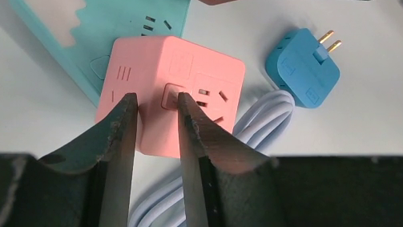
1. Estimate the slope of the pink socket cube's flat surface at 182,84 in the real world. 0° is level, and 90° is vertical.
13 deg
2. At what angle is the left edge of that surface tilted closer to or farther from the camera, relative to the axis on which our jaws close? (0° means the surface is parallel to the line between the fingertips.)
closer by 31 deg
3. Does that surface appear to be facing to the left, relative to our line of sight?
nope
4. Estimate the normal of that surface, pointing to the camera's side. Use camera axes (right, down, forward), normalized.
[0.63, 0.13, -0.77]
